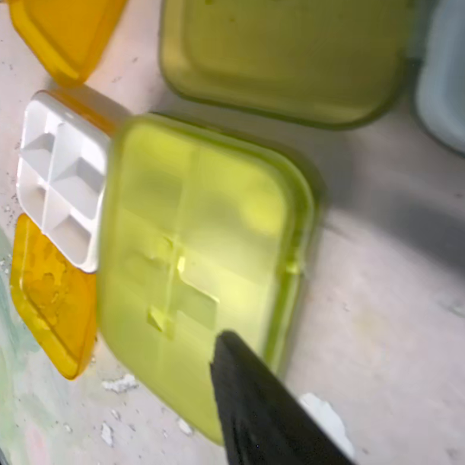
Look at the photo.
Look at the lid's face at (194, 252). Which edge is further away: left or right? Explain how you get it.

Normal (right, down, forward): (-0.49, 0.32, -0.81)
Result: The left edge.

